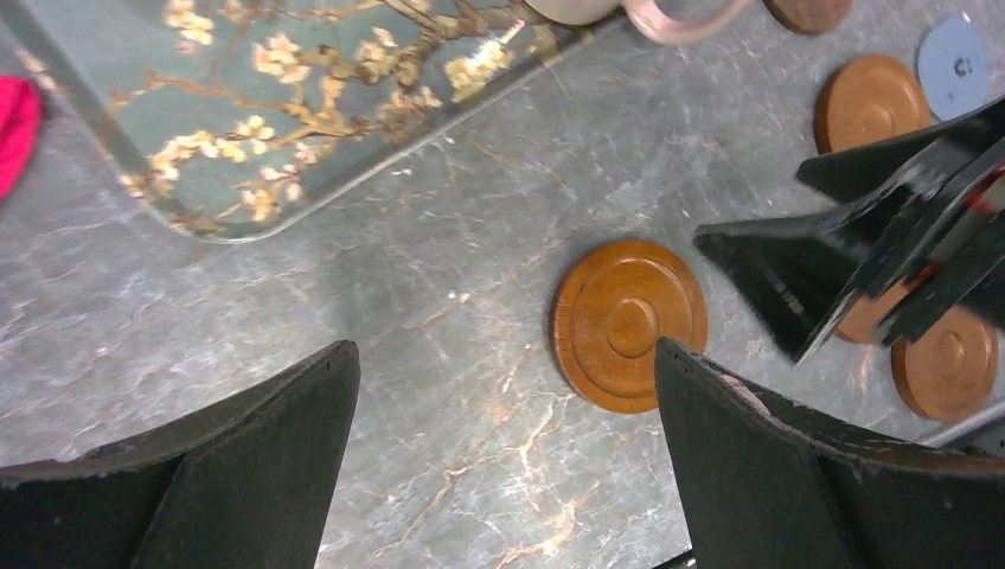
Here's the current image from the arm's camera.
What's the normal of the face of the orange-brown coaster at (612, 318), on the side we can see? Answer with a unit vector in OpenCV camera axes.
x=0.28, y=0.00, z=-0.96
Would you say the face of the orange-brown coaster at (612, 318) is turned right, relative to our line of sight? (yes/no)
Yes
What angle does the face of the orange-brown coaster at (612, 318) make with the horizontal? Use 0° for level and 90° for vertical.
1°
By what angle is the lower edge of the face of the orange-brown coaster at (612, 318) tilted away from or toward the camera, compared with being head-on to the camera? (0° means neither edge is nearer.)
Away from the camera by 4°
